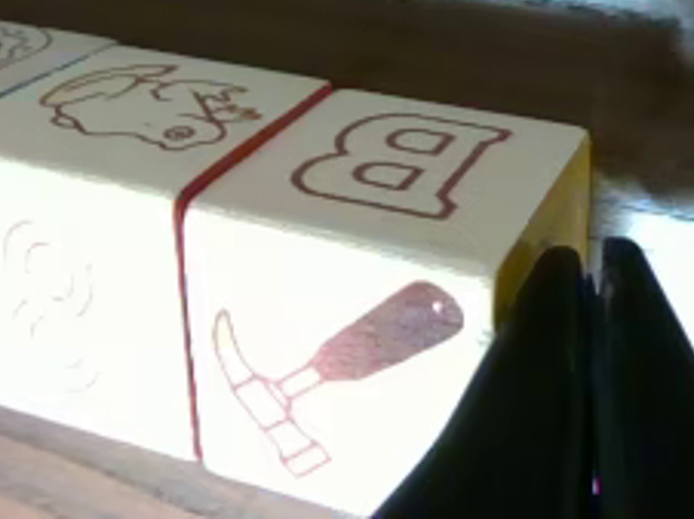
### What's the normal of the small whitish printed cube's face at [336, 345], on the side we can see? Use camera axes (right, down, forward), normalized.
[-0.45, 0.49, -0.75]

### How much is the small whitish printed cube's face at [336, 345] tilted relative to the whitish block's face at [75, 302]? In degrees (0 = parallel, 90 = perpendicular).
1°

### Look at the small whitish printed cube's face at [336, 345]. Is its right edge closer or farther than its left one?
Closer

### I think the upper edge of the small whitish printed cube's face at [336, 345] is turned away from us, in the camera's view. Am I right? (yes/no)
No

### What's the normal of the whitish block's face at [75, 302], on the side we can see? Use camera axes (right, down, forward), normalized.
[-0.47, 0.48, -0.74]

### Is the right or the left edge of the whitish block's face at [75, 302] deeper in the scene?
Left

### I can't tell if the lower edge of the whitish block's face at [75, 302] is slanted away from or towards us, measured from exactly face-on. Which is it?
Away

